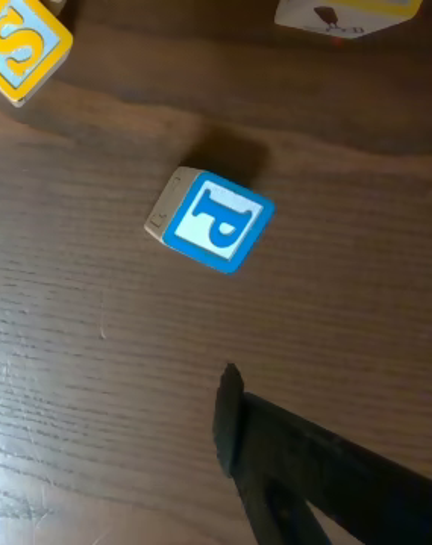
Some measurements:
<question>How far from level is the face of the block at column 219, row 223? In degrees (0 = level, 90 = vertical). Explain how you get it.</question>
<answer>Normal (right, down, forward): [0.30, 0.25, -0.92]
Up: [0.32, 0.26, -0.91]
Result: 1 degree</answer>
